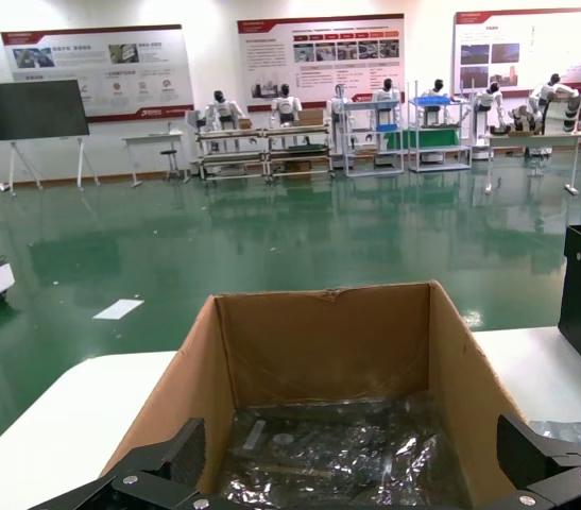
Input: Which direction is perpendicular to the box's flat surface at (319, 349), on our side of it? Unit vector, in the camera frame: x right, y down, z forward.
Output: [-0.10, 0.31, -0.95]
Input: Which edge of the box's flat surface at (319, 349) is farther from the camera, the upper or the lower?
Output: Lower
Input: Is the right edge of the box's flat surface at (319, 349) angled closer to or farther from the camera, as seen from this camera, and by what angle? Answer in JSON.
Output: {"direction": "closer", "degrees": 2}
